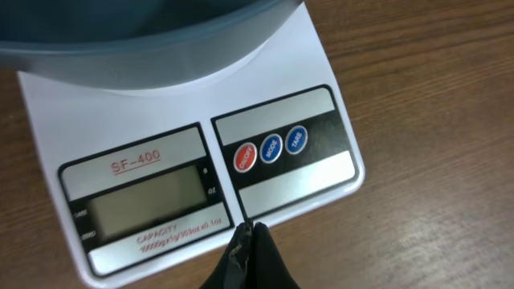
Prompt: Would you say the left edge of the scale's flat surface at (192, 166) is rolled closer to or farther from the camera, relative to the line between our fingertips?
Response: Closer.

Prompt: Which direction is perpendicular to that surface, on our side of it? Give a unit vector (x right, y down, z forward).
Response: x=0.17, y=-0.06, z=-0.98

